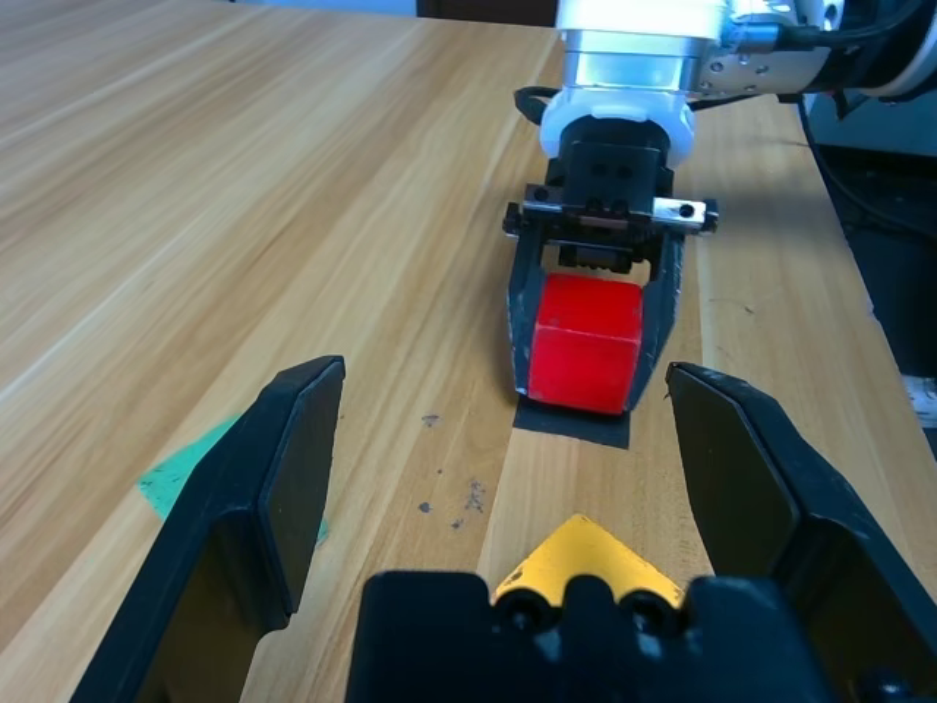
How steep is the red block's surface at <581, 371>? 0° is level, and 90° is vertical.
80 deg.
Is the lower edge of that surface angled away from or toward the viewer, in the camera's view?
Away.
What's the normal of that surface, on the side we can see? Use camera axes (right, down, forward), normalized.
[-0.27, 0.52, -0.81]
